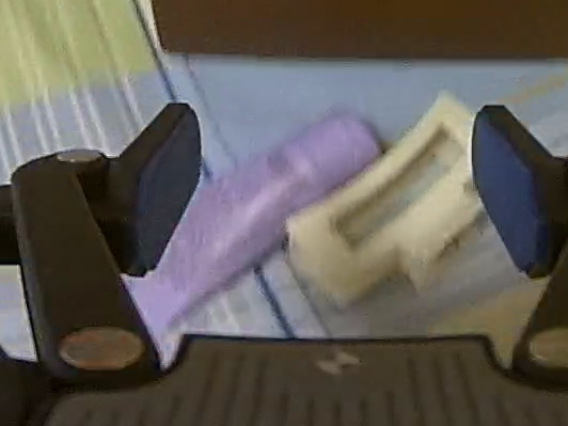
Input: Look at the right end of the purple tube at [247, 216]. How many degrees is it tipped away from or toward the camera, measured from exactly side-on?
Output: 7° toward
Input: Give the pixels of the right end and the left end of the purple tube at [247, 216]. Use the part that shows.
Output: [357, 115] and [135, 314]
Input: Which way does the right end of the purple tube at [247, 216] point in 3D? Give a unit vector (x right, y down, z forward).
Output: (0.73, -0.68, -0.08)
